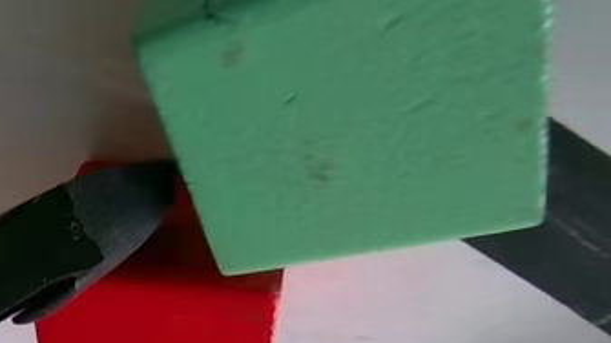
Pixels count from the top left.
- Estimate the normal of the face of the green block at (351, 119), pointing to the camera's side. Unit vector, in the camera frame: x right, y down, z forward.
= x=-0.03, y=0.55, z=-0.83
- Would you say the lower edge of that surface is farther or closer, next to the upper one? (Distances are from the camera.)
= farther
